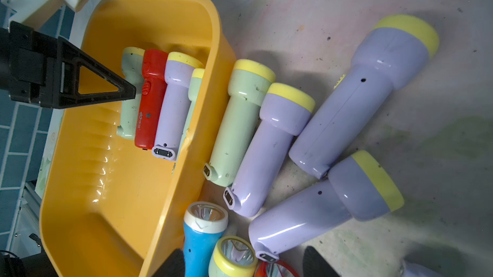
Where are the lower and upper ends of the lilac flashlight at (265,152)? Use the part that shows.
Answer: (237,213) and (295,88)
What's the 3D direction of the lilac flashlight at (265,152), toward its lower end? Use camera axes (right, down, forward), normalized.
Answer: (-0.42, 0.90, 0.12)
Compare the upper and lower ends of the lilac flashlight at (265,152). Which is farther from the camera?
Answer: Lower
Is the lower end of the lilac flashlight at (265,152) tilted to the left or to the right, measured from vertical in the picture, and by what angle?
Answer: Left by 25 degrees
